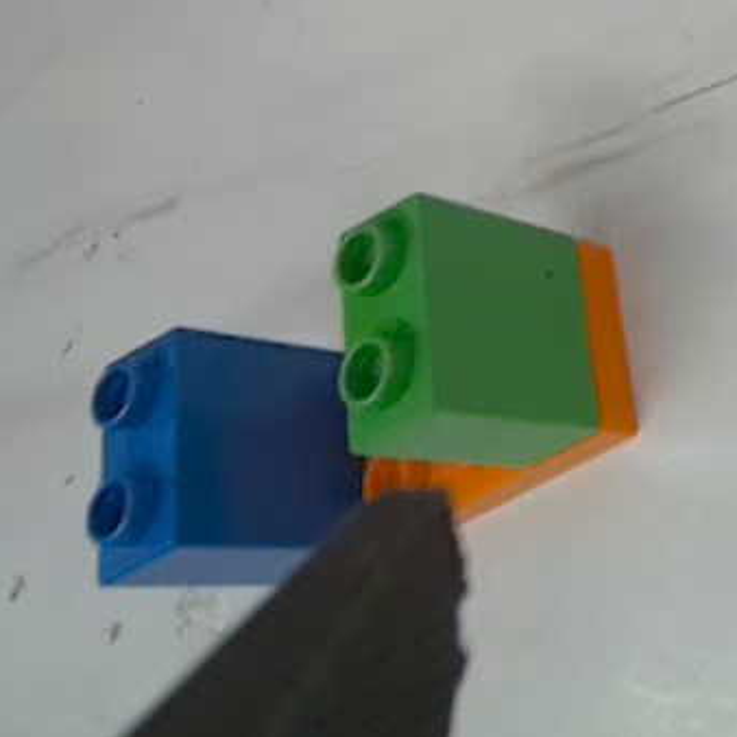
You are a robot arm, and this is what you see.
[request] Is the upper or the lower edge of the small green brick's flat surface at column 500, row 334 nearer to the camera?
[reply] lower
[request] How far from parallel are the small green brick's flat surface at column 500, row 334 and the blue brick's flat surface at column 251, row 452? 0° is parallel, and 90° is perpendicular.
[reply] 4°
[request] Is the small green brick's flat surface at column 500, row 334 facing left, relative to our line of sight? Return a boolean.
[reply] false
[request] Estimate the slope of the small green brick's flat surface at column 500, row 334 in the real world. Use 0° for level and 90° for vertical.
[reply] 87°
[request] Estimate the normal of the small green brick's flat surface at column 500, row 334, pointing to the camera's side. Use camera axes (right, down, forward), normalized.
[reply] x=0.67, y=-0.30, z=-0.68
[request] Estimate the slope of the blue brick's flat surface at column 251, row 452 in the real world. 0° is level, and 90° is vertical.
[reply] 84°
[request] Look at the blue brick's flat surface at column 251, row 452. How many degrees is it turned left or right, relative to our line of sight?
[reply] 37° right
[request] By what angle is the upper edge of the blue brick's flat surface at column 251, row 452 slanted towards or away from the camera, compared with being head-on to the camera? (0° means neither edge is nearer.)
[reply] 21° away
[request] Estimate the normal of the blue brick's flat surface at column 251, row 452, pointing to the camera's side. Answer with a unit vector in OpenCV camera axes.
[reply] x=0.62, y=-0.32, z=-0.72
